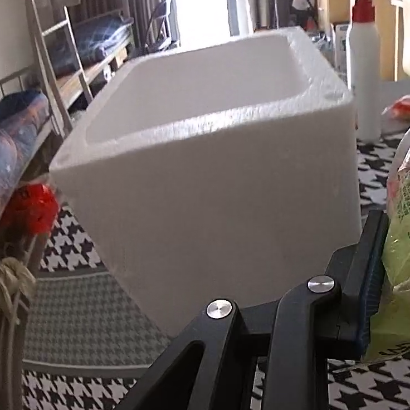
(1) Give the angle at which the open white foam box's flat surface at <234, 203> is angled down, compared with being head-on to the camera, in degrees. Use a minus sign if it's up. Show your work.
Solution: Normal (right, down, forward): [-0.03, 0.64, -0.77]
Result: 39
